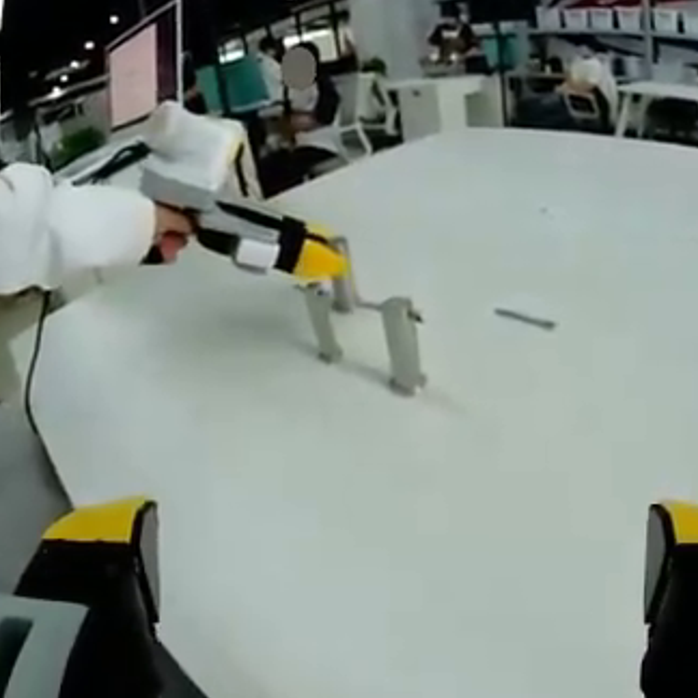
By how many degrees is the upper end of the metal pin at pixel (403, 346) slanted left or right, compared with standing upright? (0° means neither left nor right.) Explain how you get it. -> Ends: upper (397, 297); lower (409, 395)
Axis, lower to upper (right, down, forward): x=-0.16, y=-0.81, z=-0.57
Up: x=-0.18, y=-0.81, z=-0.57
Result: 1° right
